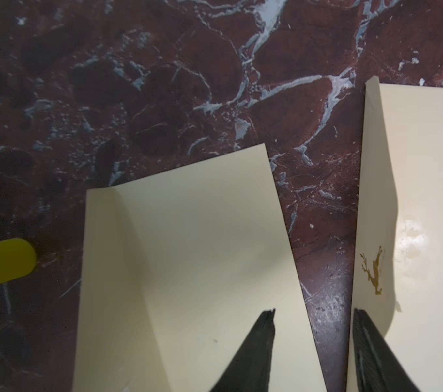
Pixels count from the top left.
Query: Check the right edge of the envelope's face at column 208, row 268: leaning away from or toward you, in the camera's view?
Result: Toward
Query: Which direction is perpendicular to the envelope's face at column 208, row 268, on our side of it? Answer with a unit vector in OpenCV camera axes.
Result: x=-0.38, y=0.06, z=-0.92
